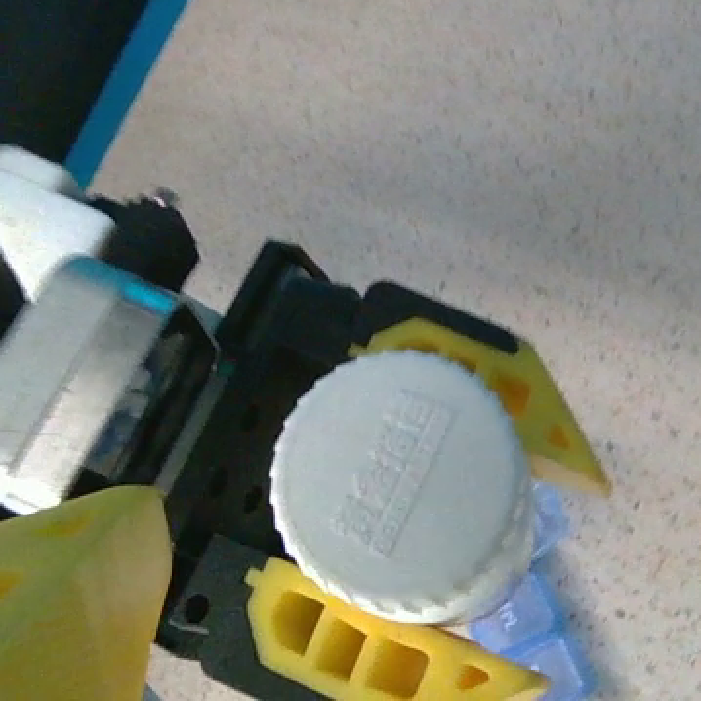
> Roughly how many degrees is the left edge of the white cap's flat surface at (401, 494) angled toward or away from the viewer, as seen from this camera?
away from the viewer by 7°
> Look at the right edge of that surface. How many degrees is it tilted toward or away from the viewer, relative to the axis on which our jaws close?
toward the viewer by 5°
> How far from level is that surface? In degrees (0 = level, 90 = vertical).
25°
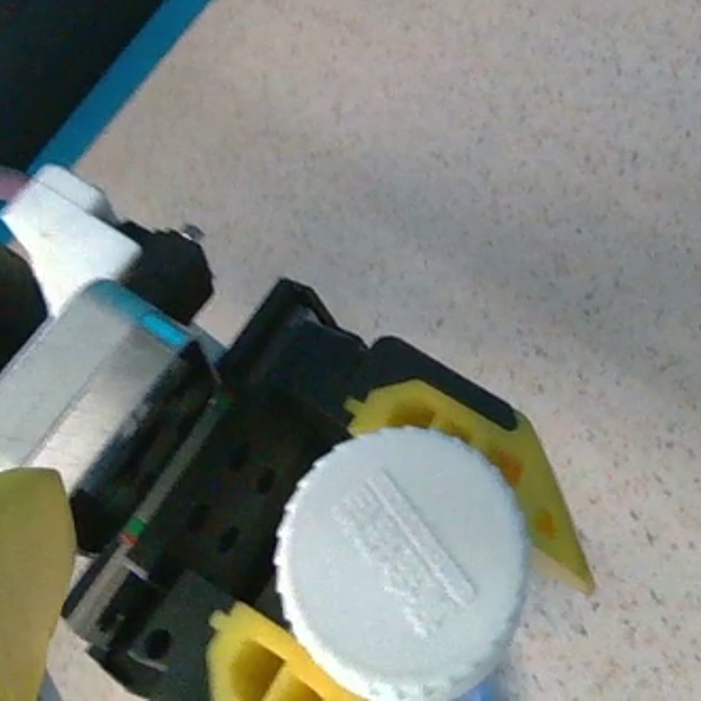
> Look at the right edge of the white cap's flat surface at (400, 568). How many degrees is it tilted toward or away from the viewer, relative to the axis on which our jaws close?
toward the viewer by 6°
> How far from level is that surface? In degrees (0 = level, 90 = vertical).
20°
